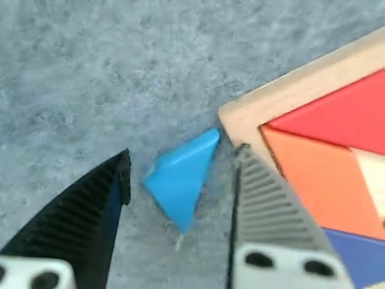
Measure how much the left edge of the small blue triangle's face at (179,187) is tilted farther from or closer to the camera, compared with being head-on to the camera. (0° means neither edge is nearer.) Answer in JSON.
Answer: {"direction": "closer", "degrees": 7}
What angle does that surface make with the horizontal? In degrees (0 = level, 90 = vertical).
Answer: 1°
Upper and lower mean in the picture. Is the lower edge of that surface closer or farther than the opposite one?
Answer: farther
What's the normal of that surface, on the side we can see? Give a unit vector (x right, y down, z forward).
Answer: [0.14, 0.52, -0.84]
